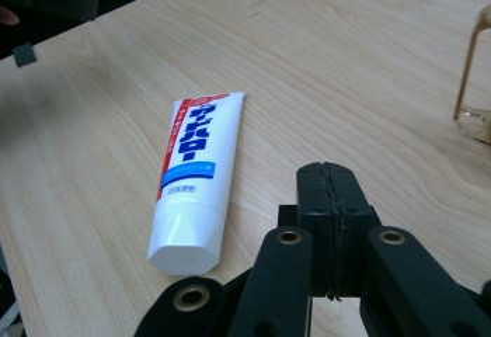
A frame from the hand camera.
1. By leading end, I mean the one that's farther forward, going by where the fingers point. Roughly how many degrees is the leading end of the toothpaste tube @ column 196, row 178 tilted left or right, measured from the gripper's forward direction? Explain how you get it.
Ends: upper column 210, row 85; lower column 182, row 275
Axis, lower to upper (right, down, forward): x=0.02, y=-0.77, z=0.64
Fingers: x=0.15, y=-0.31, z=0.94
Result: 6° left
